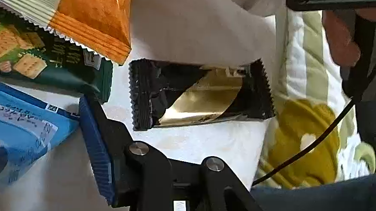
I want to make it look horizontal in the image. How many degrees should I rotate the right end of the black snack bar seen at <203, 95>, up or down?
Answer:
Turn it down by 3 degrees.
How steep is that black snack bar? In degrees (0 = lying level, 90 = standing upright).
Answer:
6 degrees.
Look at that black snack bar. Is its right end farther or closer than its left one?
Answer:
Farther.
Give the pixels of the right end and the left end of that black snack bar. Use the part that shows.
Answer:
<275, 88> and <128, 97>
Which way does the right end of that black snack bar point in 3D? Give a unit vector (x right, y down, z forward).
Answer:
x=0.89, y=-0.02, z=0.45
